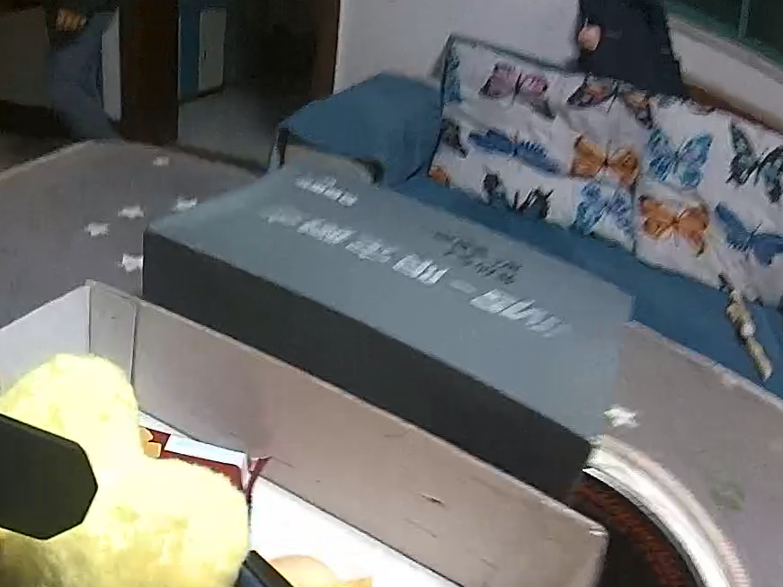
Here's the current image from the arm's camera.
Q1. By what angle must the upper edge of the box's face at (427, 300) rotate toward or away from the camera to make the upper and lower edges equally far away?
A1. turn it toward the camera by 62°

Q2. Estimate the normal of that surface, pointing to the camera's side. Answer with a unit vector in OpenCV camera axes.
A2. x=0.21, y=-0.86, z=-0.46

